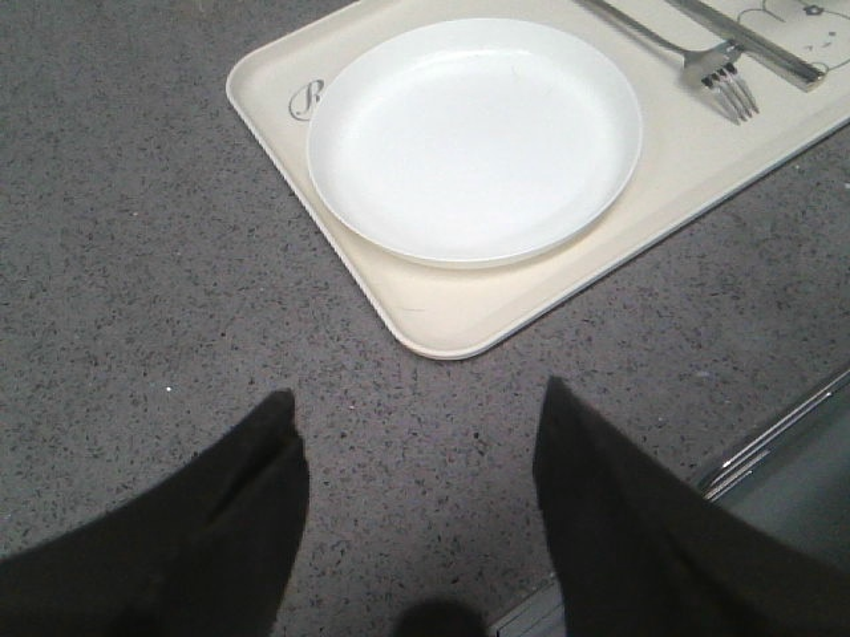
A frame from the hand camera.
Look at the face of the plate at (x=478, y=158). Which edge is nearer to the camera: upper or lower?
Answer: Lower
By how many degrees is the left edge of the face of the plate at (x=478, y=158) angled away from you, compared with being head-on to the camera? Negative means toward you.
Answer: 5
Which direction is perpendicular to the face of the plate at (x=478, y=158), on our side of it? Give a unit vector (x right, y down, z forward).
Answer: (-0.12, -0.48, -0.87)
